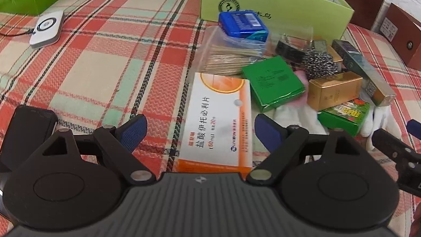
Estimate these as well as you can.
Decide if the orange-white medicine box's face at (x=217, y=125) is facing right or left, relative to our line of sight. right
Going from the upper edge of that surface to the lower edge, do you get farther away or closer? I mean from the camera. closer
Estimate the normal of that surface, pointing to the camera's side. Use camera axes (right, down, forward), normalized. (0.14, -0.53, -0.83)
